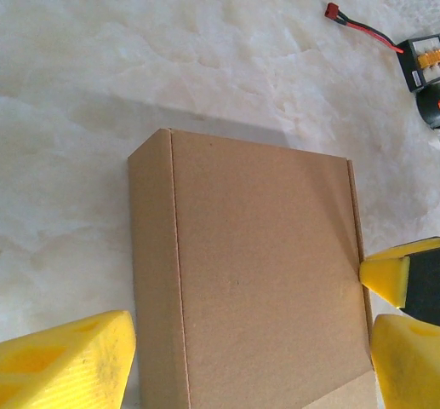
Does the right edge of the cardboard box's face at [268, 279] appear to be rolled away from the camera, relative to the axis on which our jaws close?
yep
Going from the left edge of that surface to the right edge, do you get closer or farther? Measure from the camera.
farther
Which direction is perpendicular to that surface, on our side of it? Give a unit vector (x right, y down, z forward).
[0.54, -0.17, -0.82]
